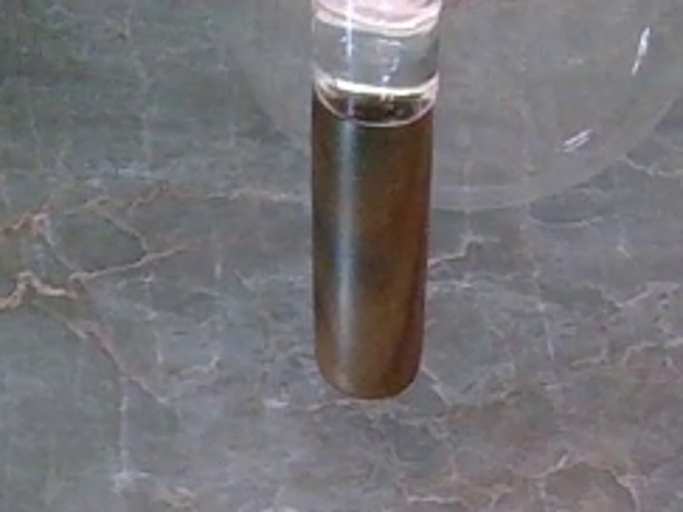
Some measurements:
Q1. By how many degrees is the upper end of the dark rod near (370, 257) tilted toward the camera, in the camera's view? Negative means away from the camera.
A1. 36

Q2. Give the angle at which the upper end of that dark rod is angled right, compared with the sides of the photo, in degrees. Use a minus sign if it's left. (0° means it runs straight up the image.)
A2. 3

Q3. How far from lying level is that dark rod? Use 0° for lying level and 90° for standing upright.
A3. 59°

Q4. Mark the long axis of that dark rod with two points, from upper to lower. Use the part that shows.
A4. (377, 105) and (364, 398)

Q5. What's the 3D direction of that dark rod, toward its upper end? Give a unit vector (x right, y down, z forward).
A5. x=0.04, y=-0.82, z=-0.58

